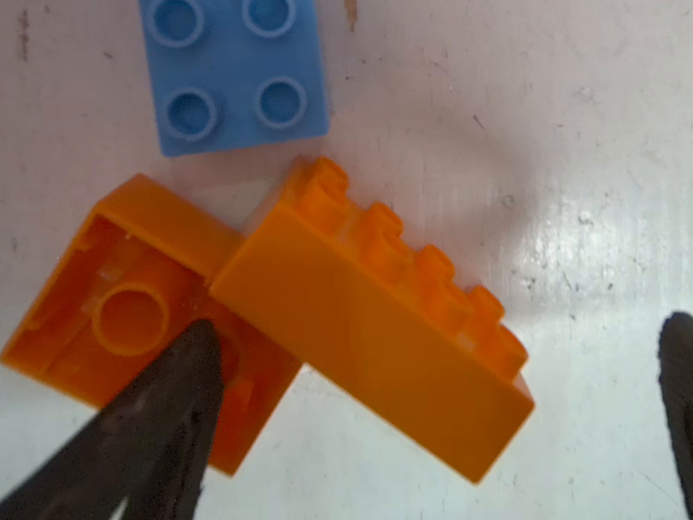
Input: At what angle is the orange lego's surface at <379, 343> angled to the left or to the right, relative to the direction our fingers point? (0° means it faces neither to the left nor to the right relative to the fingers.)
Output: 7° right
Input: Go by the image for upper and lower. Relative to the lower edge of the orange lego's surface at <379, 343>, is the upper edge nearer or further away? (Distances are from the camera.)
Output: Nearer
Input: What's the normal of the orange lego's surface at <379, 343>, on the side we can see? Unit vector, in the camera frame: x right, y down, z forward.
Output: x=-0.05, y=0.39, z=-0.92
